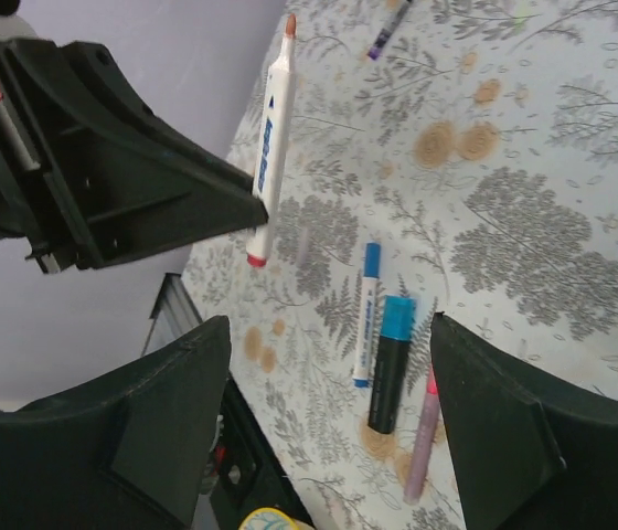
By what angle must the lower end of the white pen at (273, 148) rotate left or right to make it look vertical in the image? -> Turn it 6 degrees right
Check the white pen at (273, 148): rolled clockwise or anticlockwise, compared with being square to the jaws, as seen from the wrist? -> Clockwise
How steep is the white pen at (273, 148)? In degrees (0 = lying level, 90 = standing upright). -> 16 degrees
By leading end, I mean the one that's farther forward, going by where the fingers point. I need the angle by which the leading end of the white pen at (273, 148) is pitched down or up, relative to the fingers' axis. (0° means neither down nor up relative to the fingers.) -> 61 degrees up
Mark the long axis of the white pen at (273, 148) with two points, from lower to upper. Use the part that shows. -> (261, 267) and (288, 13)
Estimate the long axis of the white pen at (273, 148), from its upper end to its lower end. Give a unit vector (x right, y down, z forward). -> [-0.13, 0.93, 0.35]
